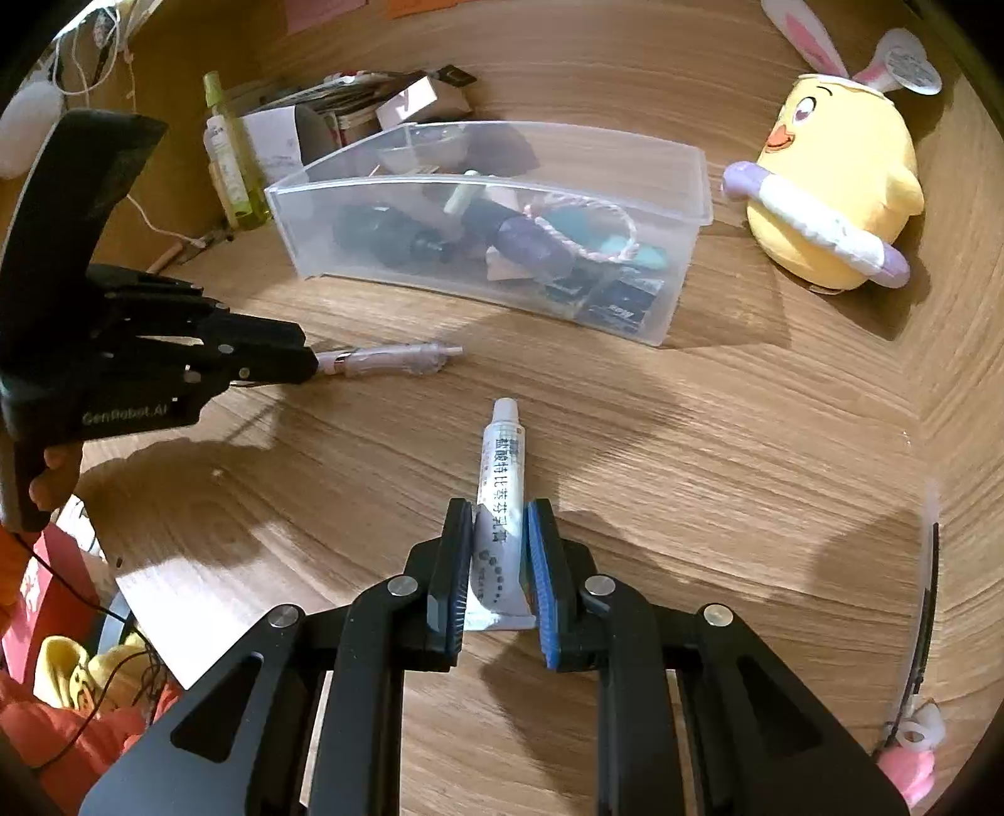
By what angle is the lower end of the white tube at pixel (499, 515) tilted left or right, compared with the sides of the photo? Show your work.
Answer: Ends: lower (493, 631); upper (505, 398)
Result: 3° left
